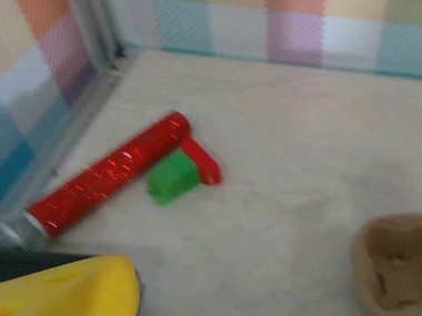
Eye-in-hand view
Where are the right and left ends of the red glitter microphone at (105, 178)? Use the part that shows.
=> (187, 120) and (3, 249)
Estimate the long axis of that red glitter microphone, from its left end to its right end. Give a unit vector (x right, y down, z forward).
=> (0.70, -0.59, 0.40)
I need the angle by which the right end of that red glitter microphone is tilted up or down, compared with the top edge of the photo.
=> 35° up
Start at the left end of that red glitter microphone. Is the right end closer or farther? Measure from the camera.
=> farther
